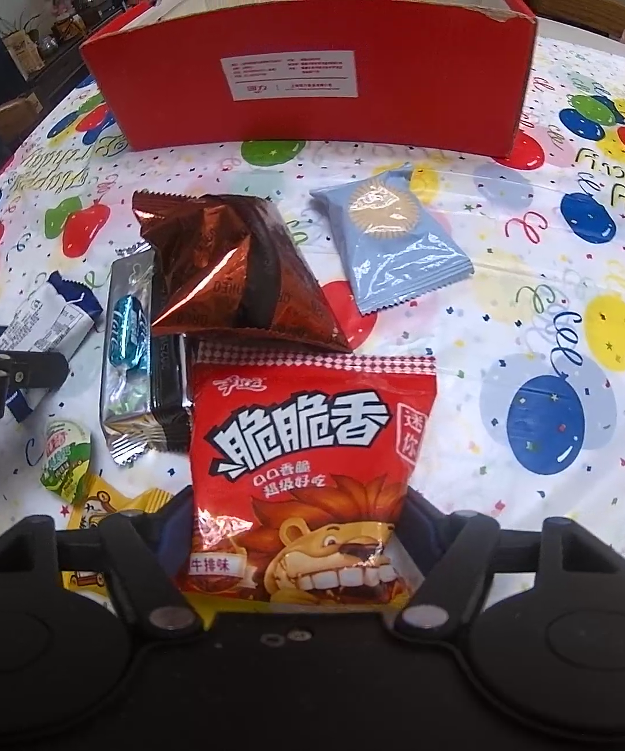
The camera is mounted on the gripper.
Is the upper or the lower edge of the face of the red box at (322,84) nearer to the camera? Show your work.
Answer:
Normal (right, down, forward): [-0.19, 0.93, -0.32]
Result: Upper
